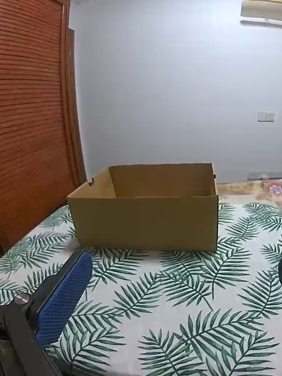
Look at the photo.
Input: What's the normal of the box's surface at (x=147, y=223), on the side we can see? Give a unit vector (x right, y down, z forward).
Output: x=-0.25, y=0.40, z=-0.88
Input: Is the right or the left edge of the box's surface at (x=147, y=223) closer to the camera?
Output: right
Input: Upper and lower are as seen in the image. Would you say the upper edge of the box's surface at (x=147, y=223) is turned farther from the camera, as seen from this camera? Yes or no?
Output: no
